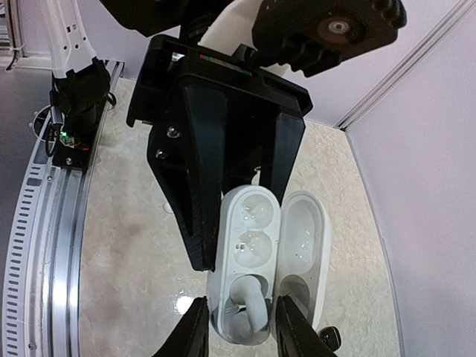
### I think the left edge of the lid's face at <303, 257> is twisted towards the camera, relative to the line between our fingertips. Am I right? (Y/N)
N

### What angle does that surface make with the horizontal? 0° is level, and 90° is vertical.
74°

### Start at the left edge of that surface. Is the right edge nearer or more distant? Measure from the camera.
nearer

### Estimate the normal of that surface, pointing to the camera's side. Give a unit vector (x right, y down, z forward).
x=-0.76, y=-0.19, z=-0.62

